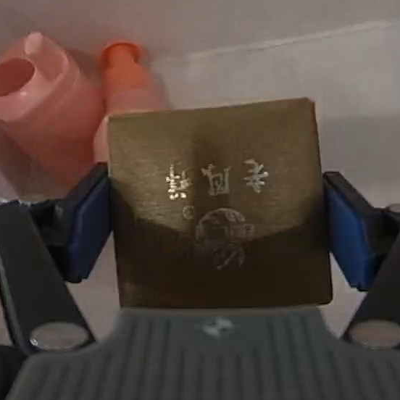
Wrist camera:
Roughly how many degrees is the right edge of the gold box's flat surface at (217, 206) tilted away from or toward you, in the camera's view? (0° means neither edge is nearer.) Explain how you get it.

Normal (right, down, forward): x=-0.03, y=0.02, z=-1.00
Result: 0°

